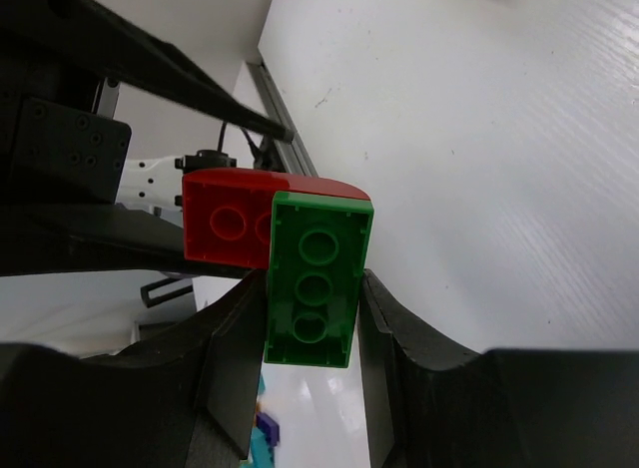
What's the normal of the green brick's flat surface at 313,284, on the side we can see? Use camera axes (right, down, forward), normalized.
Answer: (0.02, 0.38, -0.93)
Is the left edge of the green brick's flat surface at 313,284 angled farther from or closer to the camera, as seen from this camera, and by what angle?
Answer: 0 degrees
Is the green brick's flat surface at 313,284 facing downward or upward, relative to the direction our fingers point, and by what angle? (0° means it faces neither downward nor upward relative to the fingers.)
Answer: 29 degrees up
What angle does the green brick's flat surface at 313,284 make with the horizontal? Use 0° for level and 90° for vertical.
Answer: 63 degrees
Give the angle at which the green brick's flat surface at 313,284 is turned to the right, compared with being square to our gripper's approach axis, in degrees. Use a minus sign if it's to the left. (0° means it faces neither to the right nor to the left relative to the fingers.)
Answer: 3
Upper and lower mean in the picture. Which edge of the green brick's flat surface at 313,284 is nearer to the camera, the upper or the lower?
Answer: upper
